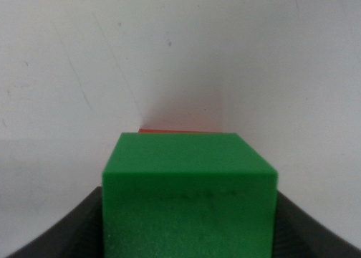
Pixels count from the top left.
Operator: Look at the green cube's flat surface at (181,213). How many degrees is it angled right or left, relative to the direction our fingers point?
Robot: 2 degrees right.
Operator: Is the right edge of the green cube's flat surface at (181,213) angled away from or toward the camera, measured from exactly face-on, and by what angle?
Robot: 5 degrees away.
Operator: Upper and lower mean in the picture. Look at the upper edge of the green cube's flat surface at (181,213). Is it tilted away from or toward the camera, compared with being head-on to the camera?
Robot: Toward.
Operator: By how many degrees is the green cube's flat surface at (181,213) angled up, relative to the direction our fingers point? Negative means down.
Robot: 12
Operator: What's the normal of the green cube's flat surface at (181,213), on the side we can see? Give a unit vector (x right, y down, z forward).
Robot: (0.08, 0.14, -0.99)
